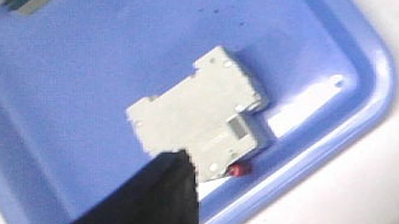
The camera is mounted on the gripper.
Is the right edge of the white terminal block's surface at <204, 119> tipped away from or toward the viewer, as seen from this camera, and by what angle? 19 degrees toward
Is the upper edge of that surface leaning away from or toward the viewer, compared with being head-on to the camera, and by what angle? 1 degree away
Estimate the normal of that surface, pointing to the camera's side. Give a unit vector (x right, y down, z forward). (-0.33, -0.04, -0.94)
